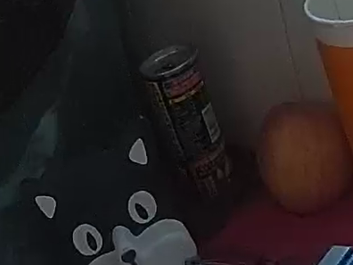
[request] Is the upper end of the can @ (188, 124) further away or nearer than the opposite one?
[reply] Nearer.
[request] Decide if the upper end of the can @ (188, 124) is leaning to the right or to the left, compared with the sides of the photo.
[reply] To the left.
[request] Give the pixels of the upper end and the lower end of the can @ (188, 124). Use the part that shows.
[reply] (163, 48) and (219, 198)
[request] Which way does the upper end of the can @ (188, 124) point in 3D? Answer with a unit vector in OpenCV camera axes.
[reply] (-0.37, -0.85, -0.37)
